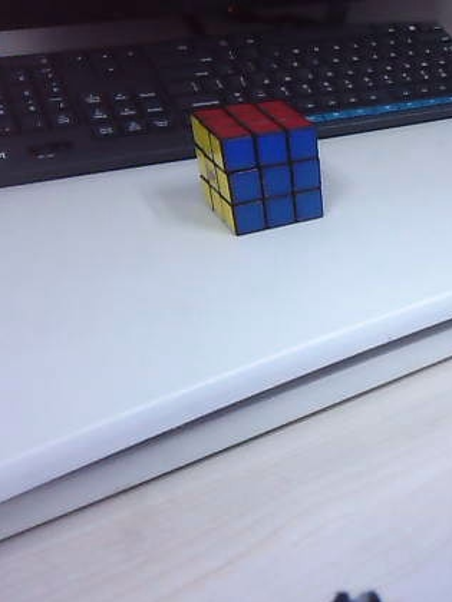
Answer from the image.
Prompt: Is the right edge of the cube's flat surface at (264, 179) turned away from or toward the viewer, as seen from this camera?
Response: away from the viewer

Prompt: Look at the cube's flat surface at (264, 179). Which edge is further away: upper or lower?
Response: the lower edge

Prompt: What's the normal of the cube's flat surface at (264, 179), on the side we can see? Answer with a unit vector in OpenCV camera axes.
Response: x=0.29, y=0.41, z=-0.86

